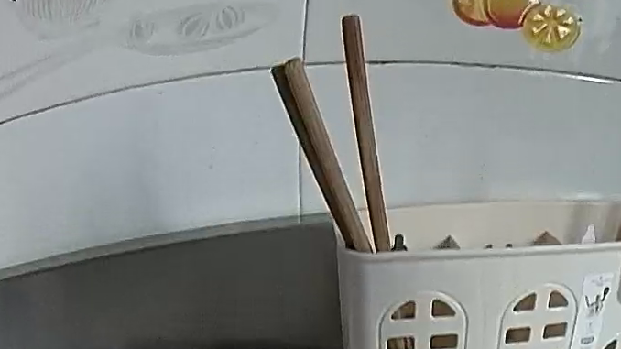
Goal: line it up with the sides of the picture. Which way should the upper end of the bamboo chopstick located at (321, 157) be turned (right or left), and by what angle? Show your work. Ends: upper (284, 61); lower (362, 253)
Result: turn it right by 22°
